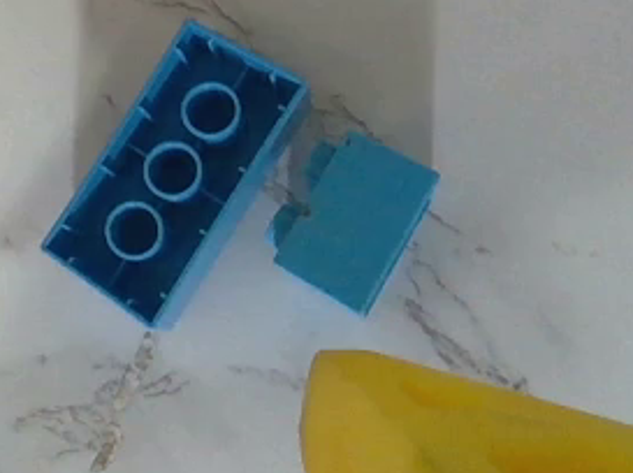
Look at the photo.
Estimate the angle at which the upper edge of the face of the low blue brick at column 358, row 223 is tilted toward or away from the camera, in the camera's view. away from the camera by 8 deg
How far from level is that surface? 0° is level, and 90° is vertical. 0 deg
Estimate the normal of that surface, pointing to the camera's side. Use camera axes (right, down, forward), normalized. (-0.04, -0.12, -0.99)
